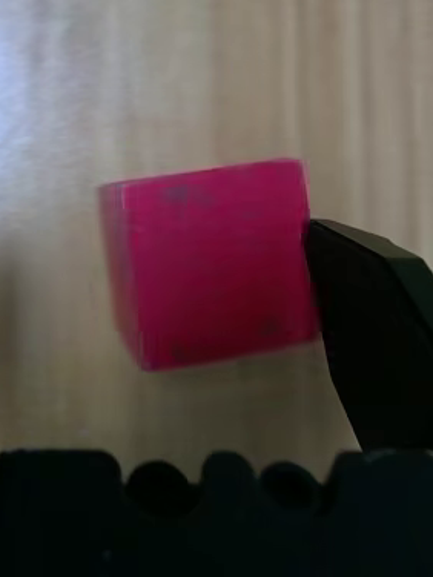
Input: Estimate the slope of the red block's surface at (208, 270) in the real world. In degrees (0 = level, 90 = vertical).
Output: 4°.
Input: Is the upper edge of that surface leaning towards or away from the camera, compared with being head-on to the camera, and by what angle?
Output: 2° towards the camera.
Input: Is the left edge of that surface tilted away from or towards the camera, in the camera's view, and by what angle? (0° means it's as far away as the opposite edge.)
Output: 19° towards the camera.
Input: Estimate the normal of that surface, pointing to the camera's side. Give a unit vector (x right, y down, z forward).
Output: (0.34, 0.06, -0.94)
